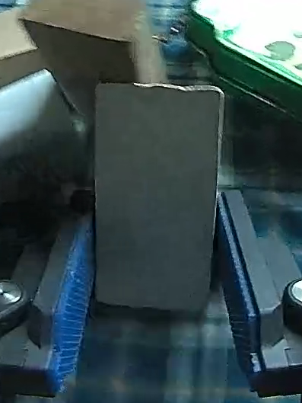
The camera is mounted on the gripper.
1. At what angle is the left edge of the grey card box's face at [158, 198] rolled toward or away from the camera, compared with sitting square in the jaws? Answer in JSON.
{"direction": "away", "degrees": 4}
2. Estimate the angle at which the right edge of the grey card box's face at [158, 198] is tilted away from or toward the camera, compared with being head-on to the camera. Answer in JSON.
{"direction": "toward", "degrees": 4}
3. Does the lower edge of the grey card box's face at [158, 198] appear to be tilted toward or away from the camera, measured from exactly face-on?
away
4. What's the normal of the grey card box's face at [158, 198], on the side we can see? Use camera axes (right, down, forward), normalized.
(-0.08, 0.29, -0.95)
